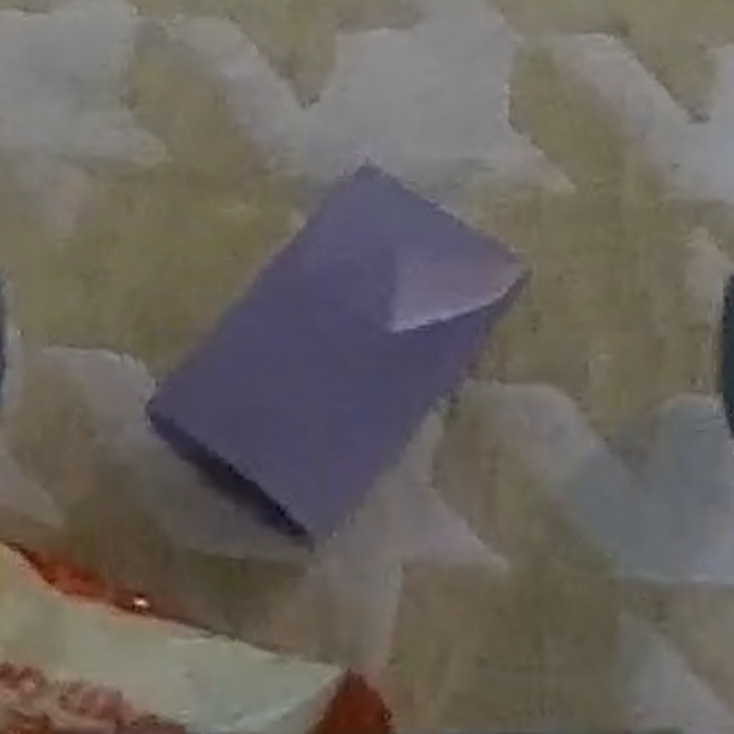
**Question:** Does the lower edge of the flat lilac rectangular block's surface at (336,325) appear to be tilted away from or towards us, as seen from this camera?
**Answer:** Towards us

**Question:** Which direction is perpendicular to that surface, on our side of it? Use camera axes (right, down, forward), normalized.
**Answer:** x=0.04, y=-0.32, z=-0.95

